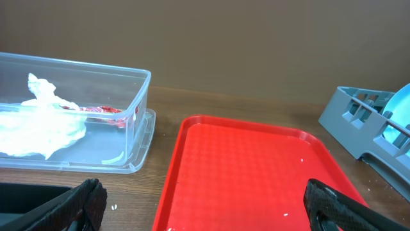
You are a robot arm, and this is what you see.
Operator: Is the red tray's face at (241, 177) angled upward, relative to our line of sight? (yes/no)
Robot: Yes
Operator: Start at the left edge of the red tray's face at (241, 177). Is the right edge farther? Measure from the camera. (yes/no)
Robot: Yes
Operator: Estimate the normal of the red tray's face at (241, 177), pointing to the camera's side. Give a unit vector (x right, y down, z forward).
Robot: x=0.14, y=-0.86, z=-0.49
